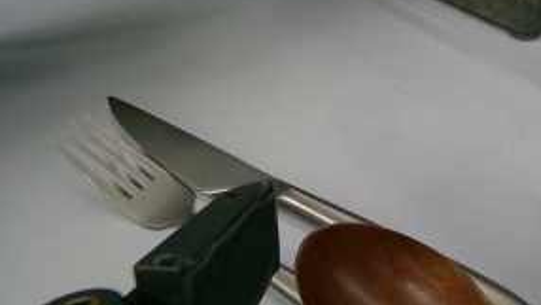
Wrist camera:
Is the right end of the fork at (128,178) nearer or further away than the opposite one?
Nearer

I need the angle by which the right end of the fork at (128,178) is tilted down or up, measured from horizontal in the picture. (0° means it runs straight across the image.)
39° down

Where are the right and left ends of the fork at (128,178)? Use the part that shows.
(183,223) and (64,127)

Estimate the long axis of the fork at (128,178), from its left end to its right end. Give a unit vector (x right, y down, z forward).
(0.62, 0.35, -0.70)

